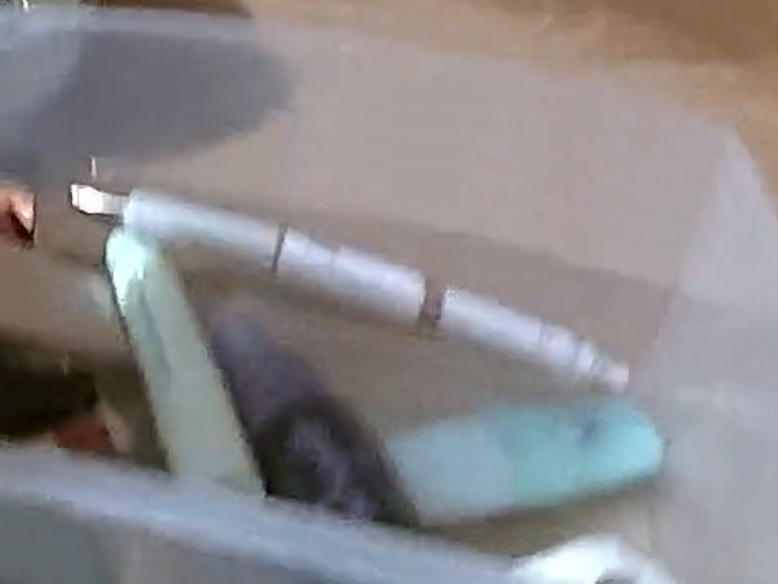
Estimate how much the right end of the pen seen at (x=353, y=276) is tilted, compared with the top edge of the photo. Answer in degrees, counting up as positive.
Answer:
-19
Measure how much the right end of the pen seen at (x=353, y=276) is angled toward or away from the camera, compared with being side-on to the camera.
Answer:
0 degrees.
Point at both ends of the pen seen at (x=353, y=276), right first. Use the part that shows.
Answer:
(x=628, y=382) and (x=70, y=194)
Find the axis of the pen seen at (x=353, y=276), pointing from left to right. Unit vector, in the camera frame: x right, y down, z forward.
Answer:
[0.95, 0.31, 0.04]
